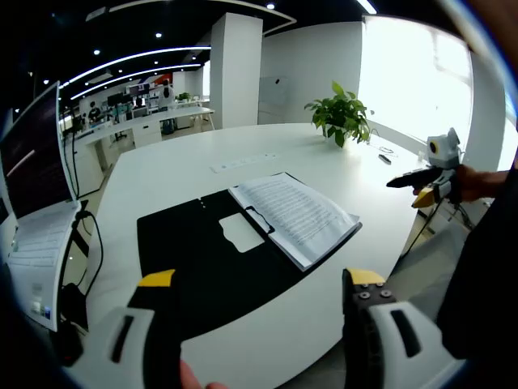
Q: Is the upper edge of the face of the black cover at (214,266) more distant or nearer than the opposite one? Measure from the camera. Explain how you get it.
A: Normal (right, down, forward): x=0.04, y=-0.82, z=-0.57
Result: more distant
